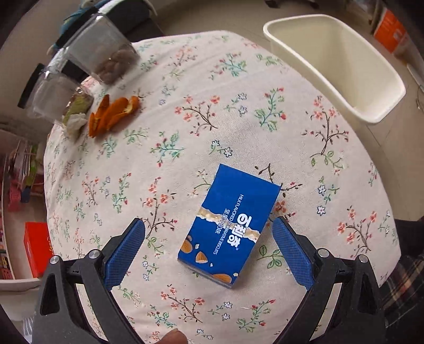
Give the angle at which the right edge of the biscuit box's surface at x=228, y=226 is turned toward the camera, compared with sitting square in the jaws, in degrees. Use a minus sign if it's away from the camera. 17
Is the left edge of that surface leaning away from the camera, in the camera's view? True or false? True.
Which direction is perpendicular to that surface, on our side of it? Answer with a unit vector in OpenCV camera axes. (-0.26, -0.21, -0.94)
